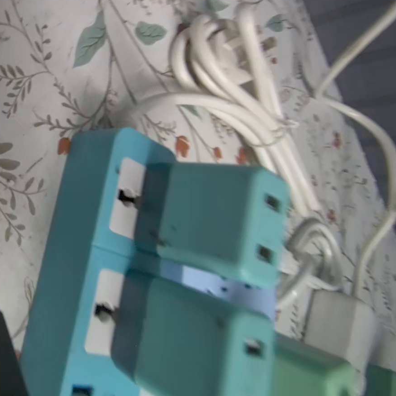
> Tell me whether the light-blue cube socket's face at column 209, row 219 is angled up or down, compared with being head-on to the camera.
up
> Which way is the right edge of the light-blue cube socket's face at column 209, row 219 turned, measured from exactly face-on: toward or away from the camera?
toward
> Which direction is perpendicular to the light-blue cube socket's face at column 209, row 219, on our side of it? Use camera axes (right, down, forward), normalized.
[-0.47, -0.25, -0.85]
